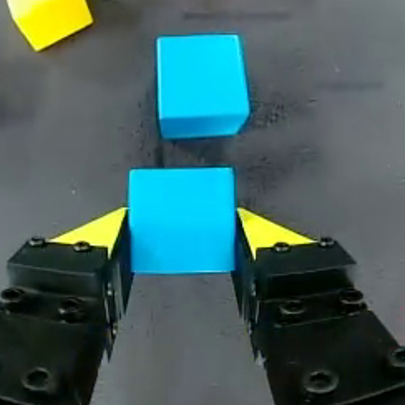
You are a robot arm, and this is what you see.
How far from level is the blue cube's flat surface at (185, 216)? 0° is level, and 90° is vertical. 4 degrees
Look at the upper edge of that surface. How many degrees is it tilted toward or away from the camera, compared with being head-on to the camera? away from the camera by 4 degrees
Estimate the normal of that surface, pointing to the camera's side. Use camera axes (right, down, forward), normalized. (0.04, -0.10, -0.99)
